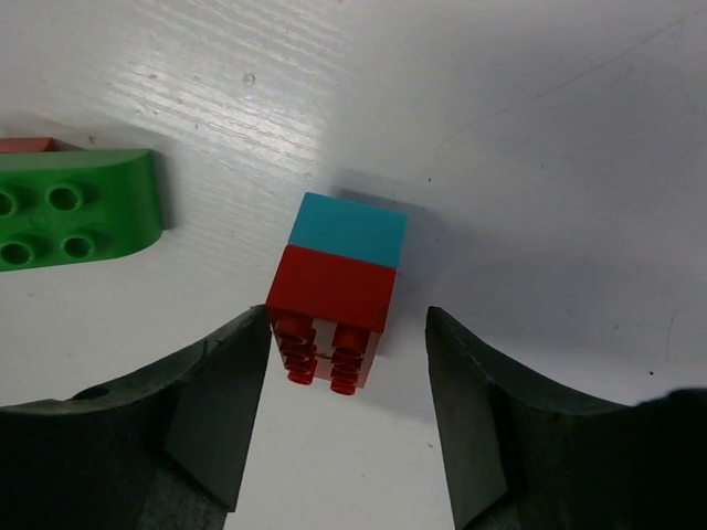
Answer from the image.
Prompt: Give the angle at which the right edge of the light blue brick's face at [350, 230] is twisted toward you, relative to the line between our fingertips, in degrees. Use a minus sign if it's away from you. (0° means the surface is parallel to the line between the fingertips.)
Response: -5

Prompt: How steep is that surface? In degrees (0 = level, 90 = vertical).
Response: 60 deg.

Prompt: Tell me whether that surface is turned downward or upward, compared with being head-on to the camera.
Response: Up.

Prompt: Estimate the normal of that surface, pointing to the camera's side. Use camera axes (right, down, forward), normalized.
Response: (0.07, -0.50, -0.87)

